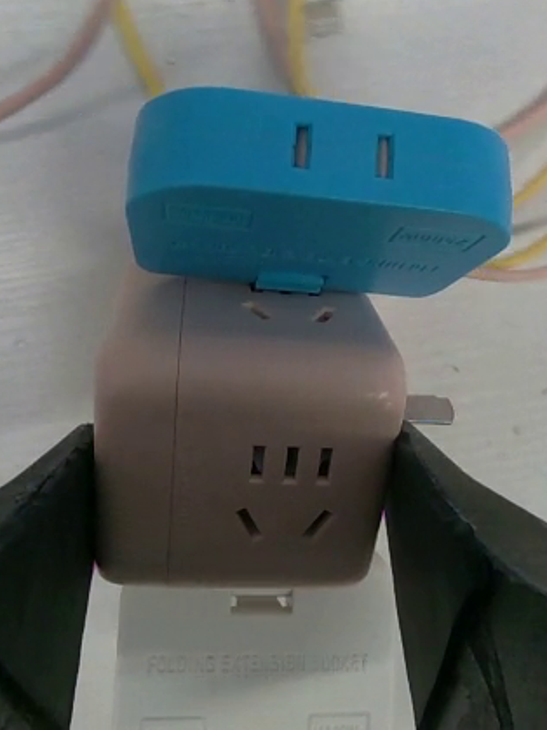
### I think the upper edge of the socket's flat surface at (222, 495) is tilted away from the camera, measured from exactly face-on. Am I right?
Nope

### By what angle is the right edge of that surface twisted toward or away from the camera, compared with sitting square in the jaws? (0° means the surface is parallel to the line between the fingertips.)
4° away

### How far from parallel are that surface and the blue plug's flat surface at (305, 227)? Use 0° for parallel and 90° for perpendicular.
54°

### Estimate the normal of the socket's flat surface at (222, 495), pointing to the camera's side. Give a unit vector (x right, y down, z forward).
(0.06, 0.40, -0.91)

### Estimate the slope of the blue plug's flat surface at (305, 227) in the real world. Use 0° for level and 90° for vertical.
52°

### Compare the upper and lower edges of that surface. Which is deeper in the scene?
Lower

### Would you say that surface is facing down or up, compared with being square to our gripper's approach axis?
Down

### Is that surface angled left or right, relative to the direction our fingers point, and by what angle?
4° left

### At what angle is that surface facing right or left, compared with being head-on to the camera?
7° left

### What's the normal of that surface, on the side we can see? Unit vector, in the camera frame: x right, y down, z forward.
(-0.06, 0.97, -0.22)

